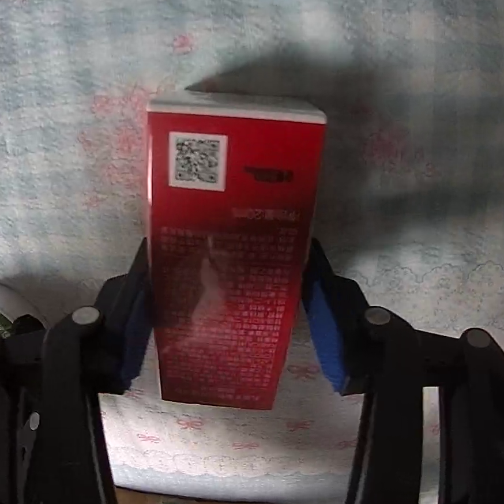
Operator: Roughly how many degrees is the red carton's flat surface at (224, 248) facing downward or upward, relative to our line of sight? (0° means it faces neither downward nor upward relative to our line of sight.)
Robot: 29 degrees downward
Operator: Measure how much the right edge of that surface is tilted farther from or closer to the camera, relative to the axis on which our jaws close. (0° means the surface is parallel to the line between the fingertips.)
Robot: 4 degrees closer to the camera
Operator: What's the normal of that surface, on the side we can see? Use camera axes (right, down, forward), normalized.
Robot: (0.00, 0.49, -0.87)
